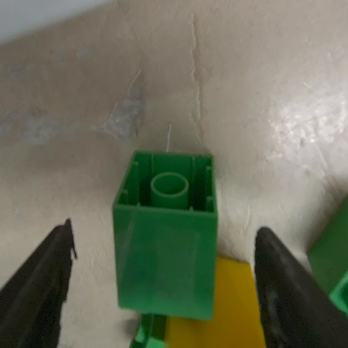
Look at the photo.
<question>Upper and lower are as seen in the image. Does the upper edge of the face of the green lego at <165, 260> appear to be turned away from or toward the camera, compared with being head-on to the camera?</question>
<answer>toward the camera</answer>
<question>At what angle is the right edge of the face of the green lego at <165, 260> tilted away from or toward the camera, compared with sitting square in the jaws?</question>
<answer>8° toward the camera</answer>
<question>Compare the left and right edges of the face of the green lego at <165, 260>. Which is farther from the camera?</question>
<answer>the left edge</answer>
